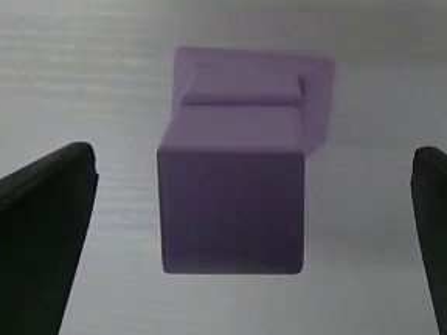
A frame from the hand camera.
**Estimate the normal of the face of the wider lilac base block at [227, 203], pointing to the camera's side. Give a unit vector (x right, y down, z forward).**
(-0.06, 0.33, -0.94)

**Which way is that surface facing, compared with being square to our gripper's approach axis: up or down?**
up

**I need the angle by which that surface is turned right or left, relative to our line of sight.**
3 degrees left

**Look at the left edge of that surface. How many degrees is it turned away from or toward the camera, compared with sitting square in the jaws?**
1 degree toward the camera

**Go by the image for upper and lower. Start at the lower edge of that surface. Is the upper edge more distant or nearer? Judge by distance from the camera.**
nearer

